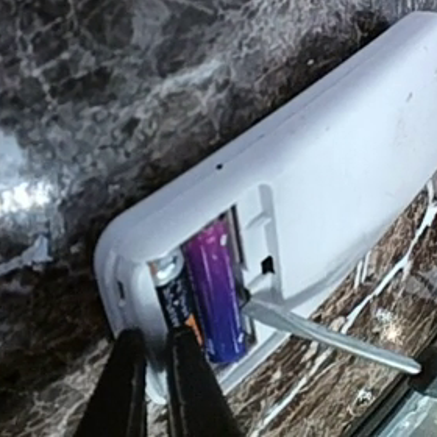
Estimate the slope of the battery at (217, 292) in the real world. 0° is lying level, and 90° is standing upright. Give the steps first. Ends: upper (205, 221); lower (229, 363)
Axis, lower to upper (right, down, forward): x=-0.13, y=-0.79, z=-0.60
Up: x=0.73, y=0.33, z=-0.60
Result: 0 degrees.
